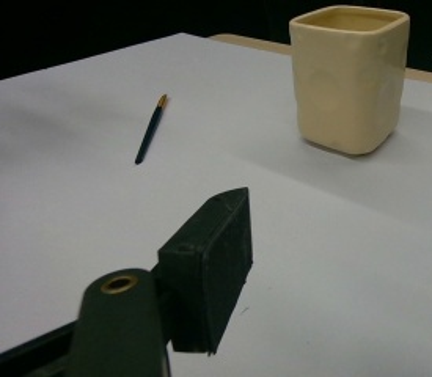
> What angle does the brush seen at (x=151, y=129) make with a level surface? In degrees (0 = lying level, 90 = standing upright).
1°.
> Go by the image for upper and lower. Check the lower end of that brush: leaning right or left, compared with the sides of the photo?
Left.
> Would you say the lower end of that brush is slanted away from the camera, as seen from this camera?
No.
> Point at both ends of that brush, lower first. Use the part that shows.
(x=137, y=164) and (x=165, y=94)
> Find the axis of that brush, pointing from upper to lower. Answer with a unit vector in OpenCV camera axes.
x=-0.05, y=0.63, z=-0.78
